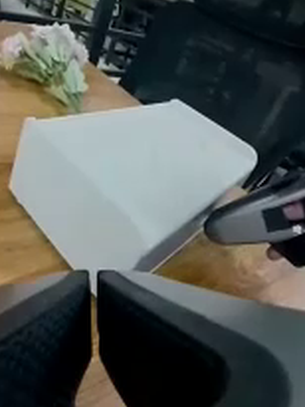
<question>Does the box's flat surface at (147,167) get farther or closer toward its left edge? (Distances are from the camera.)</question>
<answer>Closer.</answer>
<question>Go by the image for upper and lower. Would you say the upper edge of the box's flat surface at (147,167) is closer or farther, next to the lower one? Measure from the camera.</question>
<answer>Farther.</answer>
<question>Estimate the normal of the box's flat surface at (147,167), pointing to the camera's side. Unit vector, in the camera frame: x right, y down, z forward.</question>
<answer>(0.42, -0.67, -0.61)</answer>
